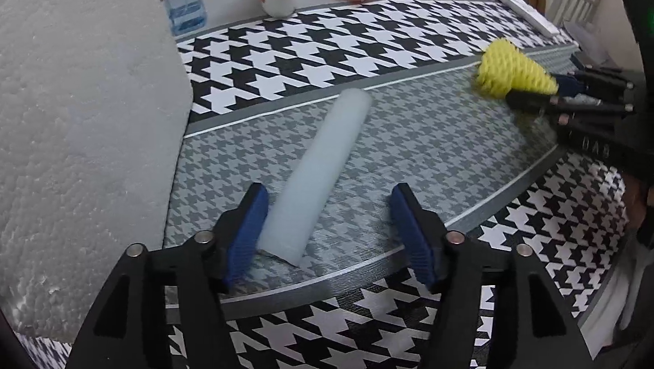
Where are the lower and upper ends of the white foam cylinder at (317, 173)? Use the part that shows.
(274, 257) and (359, 88)
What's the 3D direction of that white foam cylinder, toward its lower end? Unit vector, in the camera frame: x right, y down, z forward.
x=-0.40, y=0.85, z=-0.35
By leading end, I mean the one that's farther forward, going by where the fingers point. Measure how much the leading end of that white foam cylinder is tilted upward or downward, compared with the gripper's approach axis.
Up by 38 degrees.
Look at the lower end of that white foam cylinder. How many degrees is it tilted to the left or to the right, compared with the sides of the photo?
Left by 27 degrees.
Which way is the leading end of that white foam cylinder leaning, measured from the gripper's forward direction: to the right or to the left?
Right.
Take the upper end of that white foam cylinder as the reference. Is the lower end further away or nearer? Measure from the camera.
Nearer.
